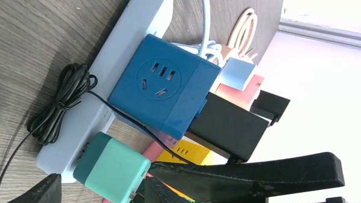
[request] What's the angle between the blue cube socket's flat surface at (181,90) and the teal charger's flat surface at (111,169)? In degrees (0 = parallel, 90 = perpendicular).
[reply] 2 deg.
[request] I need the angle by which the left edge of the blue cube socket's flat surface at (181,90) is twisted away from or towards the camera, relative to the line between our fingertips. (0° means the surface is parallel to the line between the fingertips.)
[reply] Away from the camera by 11 deg.
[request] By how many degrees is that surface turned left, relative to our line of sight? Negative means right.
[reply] -4
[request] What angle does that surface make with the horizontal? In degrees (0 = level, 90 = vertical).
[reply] 75 deg.
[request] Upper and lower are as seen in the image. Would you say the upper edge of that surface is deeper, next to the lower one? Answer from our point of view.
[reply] Yes.
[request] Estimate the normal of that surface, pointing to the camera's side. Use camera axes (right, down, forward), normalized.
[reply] [0.07, -0.31, -0.95]
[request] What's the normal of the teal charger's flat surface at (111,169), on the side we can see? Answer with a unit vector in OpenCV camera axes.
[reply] [0.04, -0.32, -0.95]
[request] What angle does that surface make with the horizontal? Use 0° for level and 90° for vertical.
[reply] 77 deg.
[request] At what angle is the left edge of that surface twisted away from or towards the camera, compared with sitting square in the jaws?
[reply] Away from the camera by 13 deg.
